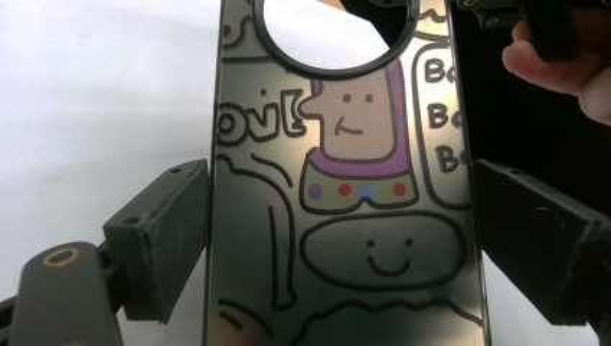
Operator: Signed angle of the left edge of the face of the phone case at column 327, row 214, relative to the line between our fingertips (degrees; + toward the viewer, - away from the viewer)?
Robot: -2
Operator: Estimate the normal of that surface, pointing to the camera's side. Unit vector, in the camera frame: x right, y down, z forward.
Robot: x=-0.04, y=-0.15, z=-0.99
